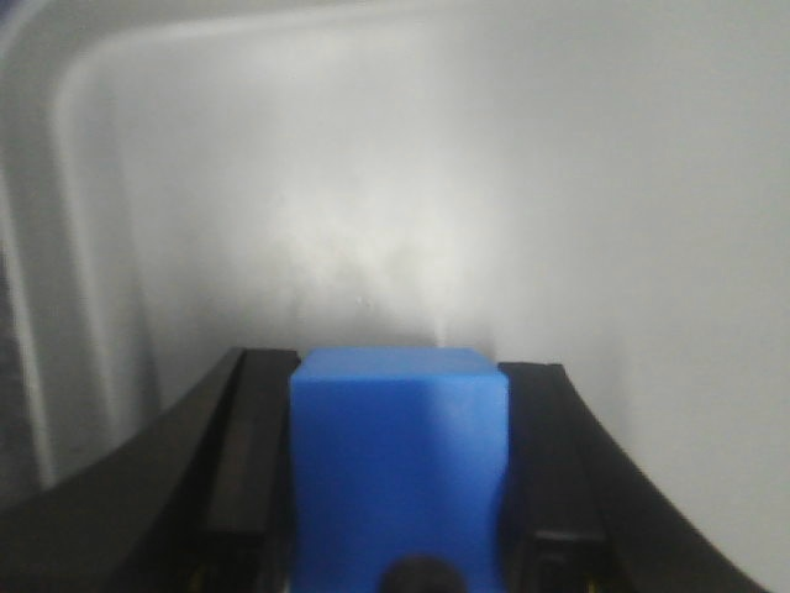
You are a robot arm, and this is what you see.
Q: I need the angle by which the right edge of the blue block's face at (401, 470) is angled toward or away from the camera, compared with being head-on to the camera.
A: Toward the camera by 2°.
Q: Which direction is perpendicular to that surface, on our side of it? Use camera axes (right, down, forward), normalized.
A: x=-0.04, y=0.01, z=-1.00
